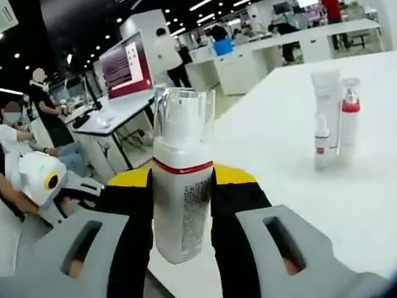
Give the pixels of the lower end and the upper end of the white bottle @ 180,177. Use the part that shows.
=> 176,263 and 184,88
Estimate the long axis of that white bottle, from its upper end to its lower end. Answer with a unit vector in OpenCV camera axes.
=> (-0.06, 0.93, 0.36)
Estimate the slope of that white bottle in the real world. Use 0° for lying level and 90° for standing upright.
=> 66 degrees
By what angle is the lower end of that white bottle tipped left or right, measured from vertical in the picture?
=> left by 3 degrees
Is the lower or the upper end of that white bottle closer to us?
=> the upper end
